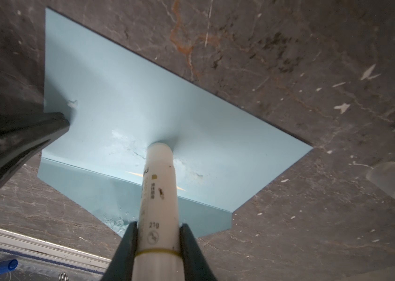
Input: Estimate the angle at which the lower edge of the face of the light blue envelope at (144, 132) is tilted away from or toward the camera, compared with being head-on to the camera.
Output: 33° away
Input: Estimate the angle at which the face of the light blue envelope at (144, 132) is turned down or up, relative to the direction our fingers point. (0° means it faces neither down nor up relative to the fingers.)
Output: 9° down
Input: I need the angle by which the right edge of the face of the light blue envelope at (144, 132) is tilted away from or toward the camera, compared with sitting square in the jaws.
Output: 1° away
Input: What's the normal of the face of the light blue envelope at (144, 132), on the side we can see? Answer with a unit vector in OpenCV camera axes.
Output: [0.21, 0.58, -0.79]
